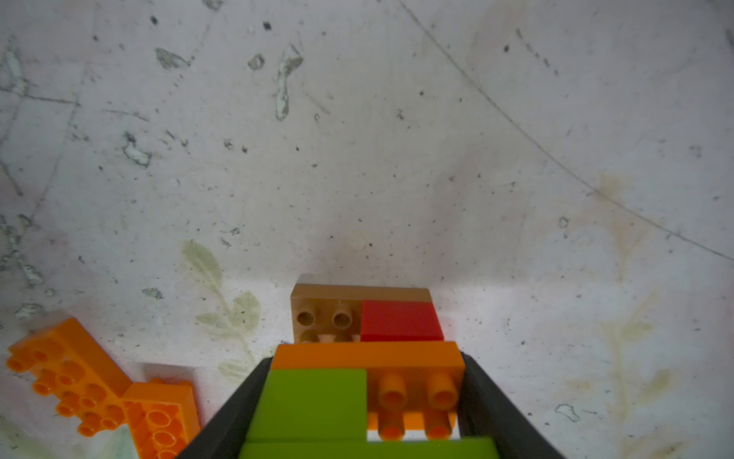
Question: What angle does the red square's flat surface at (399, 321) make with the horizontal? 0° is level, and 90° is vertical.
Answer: 88°

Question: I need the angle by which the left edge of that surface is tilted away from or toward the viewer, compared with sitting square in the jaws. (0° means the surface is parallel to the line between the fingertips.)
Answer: 0°

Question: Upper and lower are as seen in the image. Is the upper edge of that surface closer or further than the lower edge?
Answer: further

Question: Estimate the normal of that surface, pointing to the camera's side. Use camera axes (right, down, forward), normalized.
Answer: (0.02, -0.91, -0.42)

